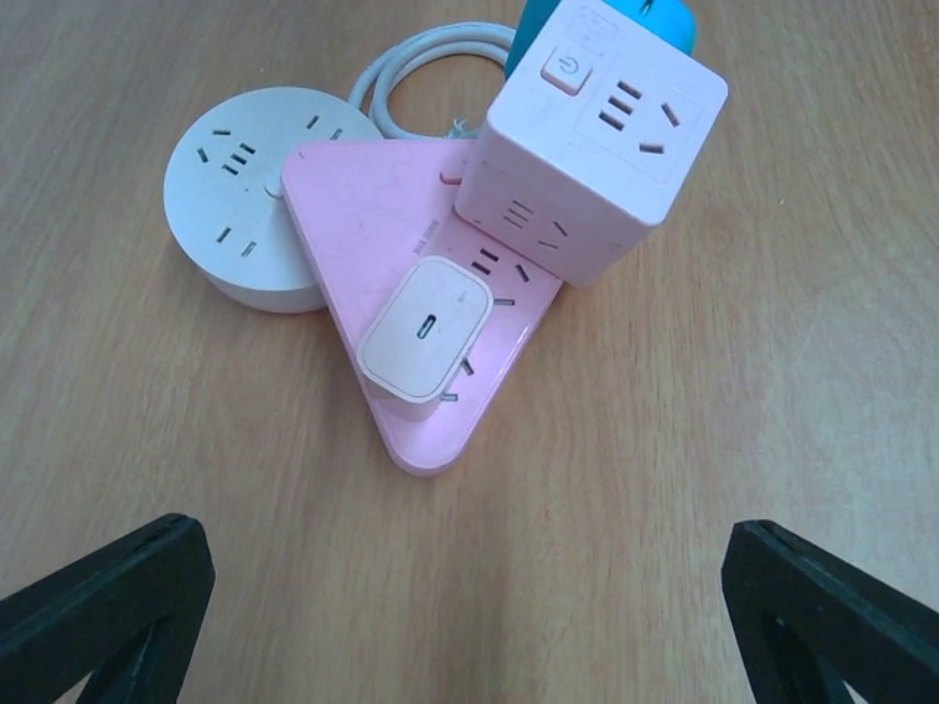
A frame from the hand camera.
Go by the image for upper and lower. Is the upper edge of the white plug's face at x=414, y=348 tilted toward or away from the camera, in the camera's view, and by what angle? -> 15° away
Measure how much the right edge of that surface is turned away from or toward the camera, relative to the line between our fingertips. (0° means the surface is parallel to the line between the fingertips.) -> 7° away
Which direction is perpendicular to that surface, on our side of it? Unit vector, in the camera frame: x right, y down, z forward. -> (0.12, -0.26, -0.96)
